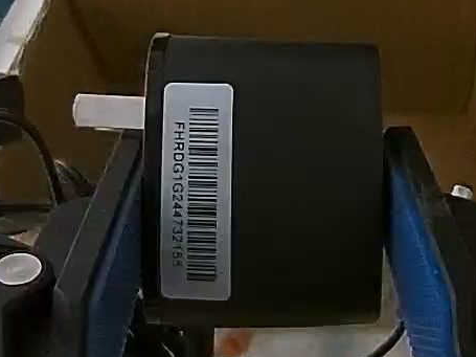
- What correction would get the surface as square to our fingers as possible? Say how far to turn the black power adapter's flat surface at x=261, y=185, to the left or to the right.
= 0°
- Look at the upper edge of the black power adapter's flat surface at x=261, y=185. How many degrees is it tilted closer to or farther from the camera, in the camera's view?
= closer by 1°
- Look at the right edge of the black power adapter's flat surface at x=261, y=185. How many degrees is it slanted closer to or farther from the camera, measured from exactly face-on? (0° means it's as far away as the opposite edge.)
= 0°
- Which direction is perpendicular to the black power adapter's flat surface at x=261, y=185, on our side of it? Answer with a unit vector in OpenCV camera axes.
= [-0.04, 0.01, -1.00]
